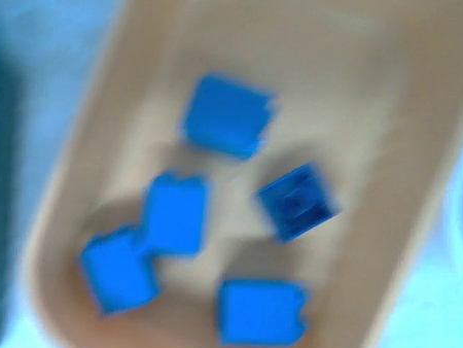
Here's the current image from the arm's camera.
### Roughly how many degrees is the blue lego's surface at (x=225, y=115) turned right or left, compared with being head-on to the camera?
Right by 4°.

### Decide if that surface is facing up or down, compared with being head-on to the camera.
Up.

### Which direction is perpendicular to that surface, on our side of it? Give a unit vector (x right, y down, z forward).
(0.08, -0.21, -0.97)

